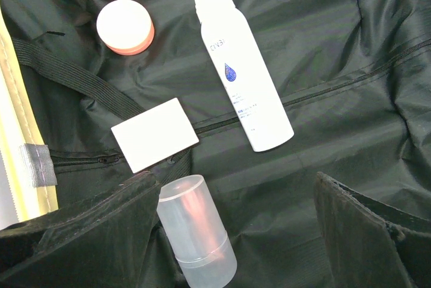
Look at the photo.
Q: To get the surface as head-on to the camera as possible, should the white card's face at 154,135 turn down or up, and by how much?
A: Turn it 4° down
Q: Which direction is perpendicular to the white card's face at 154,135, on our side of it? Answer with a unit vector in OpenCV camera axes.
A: (0.04, -0.04, -1.00)
